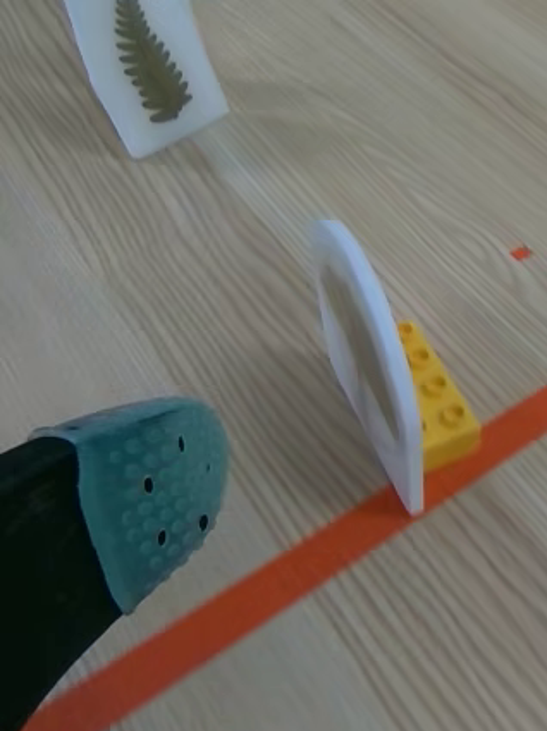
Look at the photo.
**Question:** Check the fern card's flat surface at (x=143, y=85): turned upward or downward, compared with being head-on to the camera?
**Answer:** Downward

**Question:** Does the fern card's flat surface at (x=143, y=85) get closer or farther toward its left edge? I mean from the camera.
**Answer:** Closer

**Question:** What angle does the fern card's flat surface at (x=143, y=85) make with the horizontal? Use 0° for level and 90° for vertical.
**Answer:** 81 deg

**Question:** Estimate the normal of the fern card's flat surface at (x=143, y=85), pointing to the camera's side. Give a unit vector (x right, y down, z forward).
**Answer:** (0.62, 0.36, -0.70)

